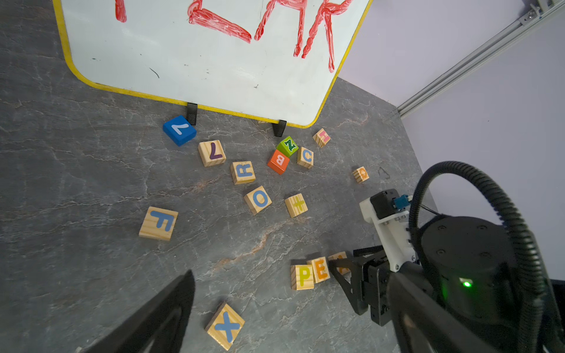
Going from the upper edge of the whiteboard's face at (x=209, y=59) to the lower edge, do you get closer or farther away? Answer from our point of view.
Farther away
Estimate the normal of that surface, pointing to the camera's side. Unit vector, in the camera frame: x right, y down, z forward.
[0.37, 0.65, -0.66]
